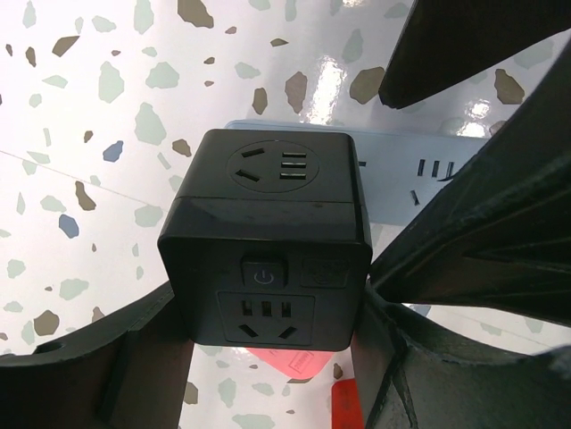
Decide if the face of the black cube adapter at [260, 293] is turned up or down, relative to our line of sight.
down
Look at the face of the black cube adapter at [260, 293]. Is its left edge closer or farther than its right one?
farther
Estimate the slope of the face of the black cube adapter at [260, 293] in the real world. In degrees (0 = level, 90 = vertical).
31°
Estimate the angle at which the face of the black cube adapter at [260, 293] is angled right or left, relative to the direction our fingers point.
left by 4°
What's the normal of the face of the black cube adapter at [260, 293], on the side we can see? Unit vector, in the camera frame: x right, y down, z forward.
(-0.08, 0.64, -0.76)
